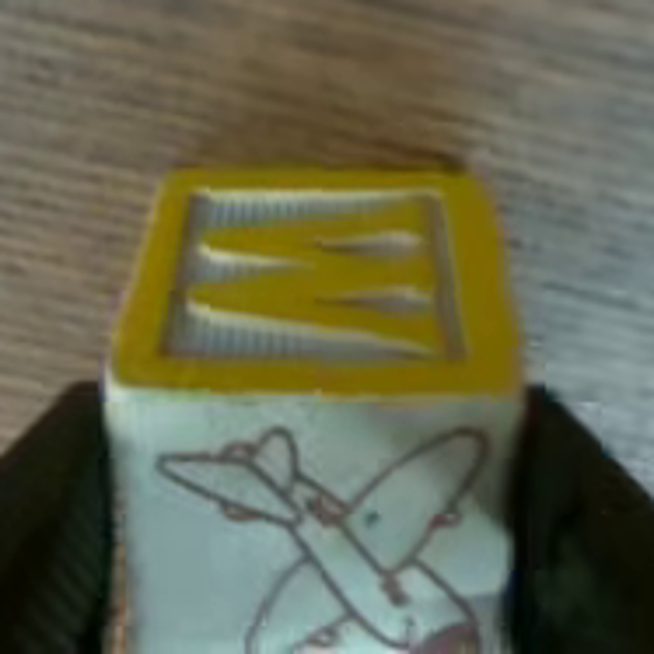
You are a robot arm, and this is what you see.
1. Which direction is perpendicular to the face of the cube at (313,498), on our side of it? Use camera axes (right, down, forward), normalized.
(0.03, 0.48, -0.87)
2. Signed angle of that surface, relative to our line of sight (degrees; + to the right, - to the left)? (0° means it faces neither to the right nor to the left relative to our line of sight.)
1
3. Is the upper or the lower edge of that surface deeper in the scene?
the lower edge
